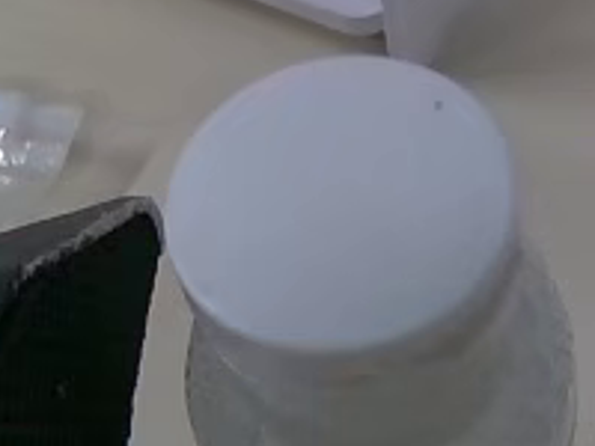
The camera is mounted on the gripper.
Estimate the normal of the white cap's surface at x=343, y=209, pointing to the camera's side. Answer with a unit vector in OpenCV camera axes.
(-0.13, -0.44, -0.89)
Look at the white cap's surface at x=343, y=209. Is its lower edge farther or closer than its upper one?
closer
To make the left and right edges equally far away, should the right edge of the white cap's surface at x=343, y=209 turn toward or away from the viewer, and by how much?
turn it away from the viewer by 6 degrees
